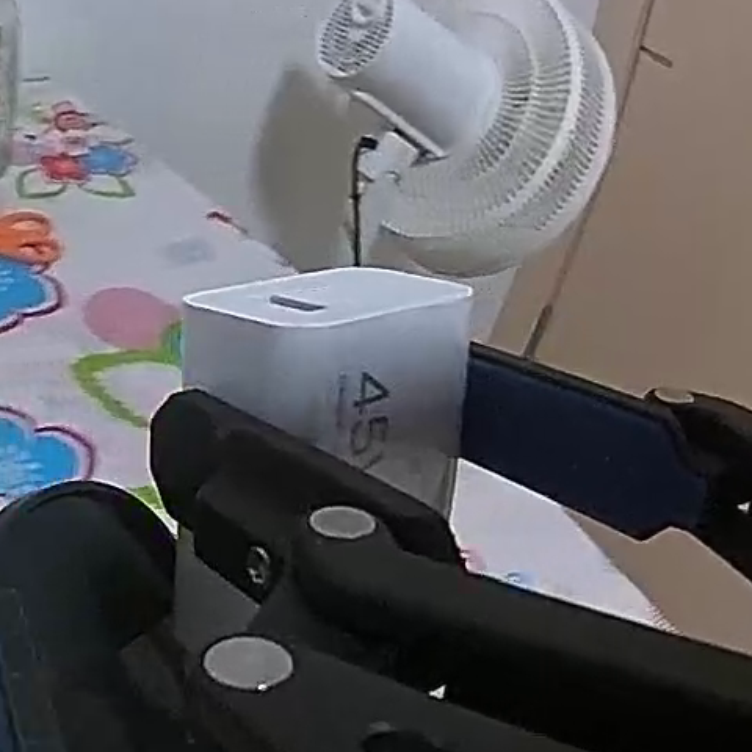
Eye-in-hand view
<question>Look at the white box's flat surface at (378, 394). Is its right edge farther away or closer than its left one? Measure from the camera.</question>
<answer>farther away</answer>
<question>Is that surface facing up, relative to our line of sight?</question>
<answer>no</answer>
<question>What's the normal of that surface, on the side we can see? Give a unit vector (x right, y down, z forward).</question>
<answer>[0.76, 0.15, -0.63]</answer>
